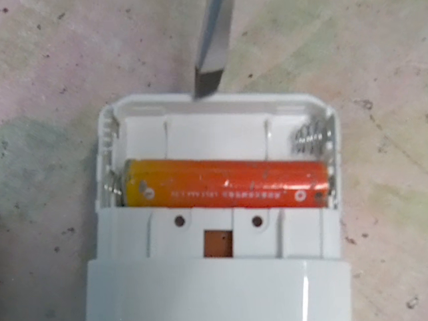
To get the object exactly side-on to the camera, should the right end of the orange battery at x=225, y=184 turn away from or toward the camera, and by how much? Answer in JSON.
{"turn": "none", "degrees": 0}
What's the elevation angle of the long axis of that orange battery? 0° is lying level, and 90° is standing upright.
11 degrees
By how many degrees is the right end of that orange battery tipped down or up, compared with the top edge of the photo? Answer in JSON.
{"direction": "down", "degrees": 1}
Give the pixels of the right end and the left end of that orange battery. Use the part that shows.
x=329, y=186 and x=122, y=183
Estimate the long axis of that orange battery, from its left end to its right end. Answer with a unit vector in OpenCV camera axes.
[1.00, 0.01, -0.03]
